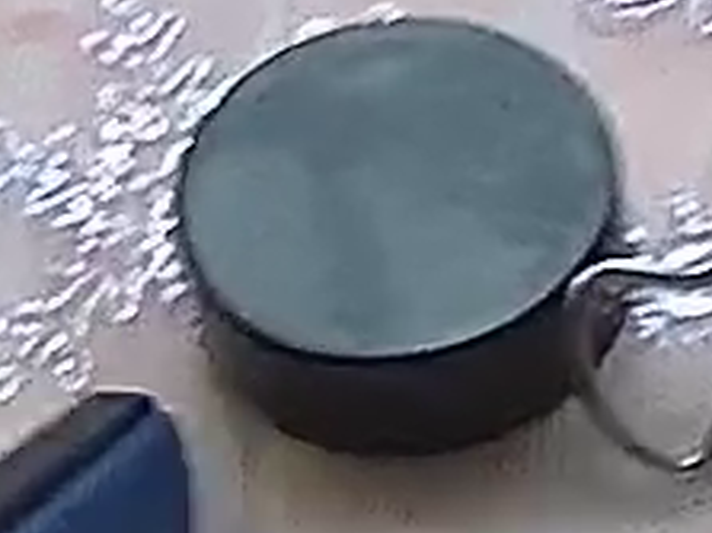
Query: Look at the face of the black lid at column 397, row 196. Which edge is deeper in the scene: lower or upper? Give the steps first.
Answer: Normal (right, down, forward): (-0.17, -0.63, -0.76)
Result: The upper edge.
